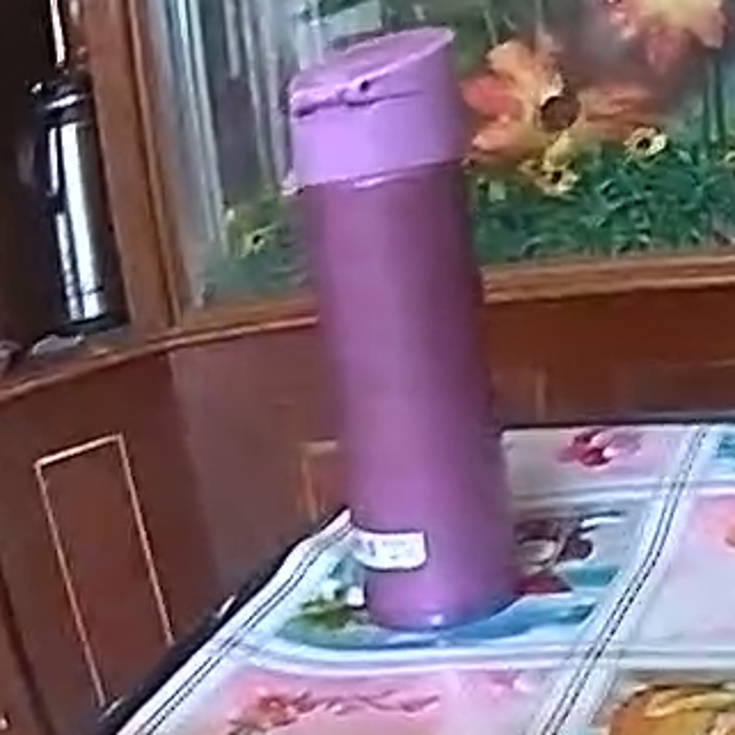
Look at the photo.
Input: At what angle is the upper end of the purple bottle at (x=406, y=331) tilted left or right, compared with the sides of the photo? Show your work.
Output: Ends: upper (x=361, y=40); lower (x=461, y=624)
Result: left by 10°
